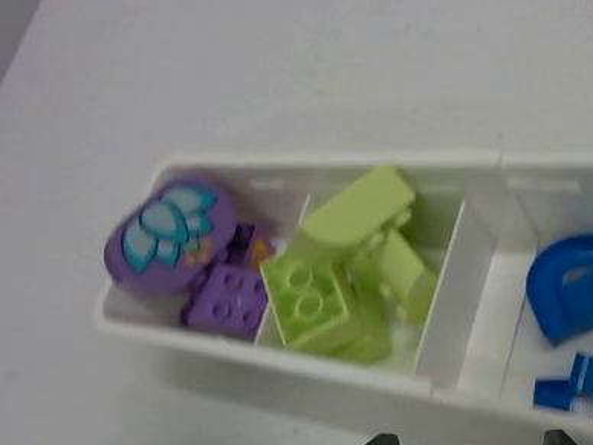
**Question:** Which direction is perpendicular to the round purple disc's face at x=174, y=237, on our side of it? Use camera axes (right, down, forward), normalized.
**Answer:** x=0.35, y=-0.16, z=-0.93

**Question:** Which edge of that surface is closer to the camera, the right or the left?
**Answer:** Left

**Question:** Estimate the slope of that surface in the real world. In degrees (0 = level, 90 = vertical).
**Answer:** 63 degrees

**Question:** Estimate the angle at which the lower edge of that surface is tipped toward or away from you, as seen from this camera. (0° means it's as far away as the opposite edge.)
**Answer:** 8 degrees toward

